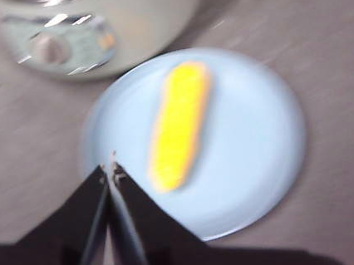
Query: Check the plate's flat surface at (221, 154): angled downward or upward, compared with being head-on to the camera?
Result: up
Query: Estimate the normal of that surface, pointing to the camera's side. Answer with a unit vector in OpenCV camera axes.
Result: x=-0.10, y=-0.47, z=-0.88
